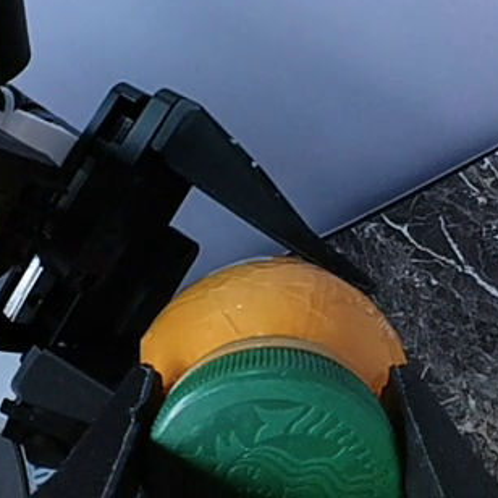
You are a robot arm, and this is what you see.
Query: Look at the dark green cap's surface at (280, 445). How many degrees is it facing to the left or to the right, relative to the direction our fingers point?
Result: To the right by 2°
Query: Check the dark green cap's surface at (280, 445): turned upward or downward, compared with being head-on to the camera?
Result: Downward
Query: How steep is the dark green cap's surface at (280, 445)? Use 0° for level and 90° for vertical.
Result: 51°
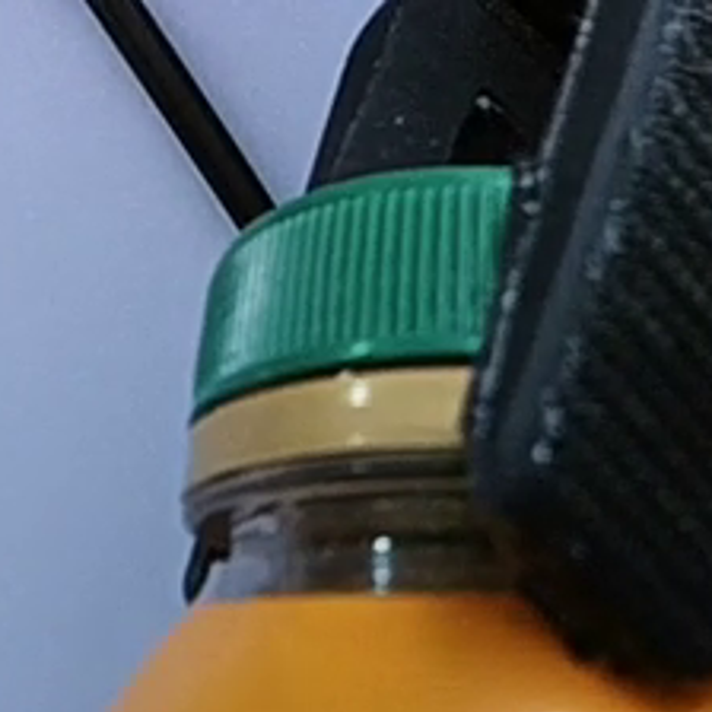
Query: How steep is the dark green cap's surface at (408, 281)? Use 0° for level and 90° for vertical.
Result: 53°
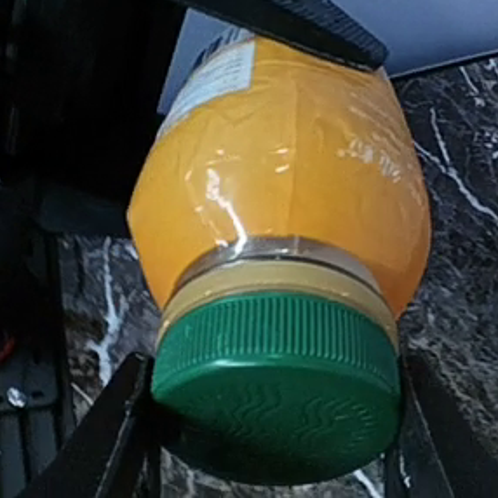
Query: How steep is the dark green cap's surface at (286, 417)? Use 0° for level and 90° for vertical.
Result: 69°
